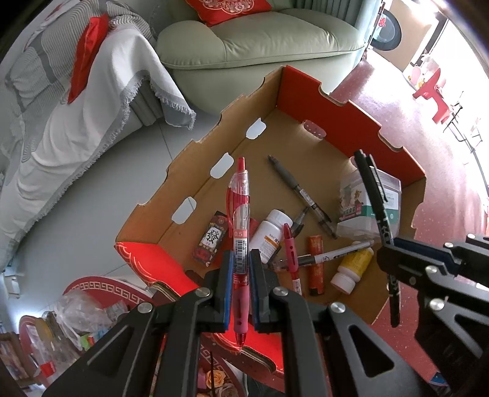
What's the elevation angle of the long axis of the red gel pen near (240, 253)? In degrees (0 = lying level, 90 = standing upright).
8 degrees
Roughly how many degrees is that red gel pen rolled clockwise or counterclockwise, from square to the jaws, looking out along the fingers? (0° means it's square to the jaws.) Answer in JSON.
{"direction": "CCW", "degrees": 2}
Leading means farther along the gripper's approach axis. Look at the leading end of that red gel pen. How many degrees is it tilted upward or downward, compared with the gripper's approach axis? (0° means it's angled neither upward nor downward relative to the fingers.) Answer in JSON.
{"direction": "up", "degrees": 70}
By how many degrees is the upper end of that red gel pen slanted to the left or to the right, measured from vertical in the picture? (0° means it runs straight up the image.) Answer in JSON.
{"direction": "left", "degrees": 1}
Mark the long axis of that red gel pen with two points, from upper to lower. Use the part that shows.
(237, 157) and (242, 347)
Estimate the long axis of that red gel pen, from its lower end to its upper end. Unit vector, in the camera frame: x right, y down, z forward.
(-0.03, -0.99, 0.14)
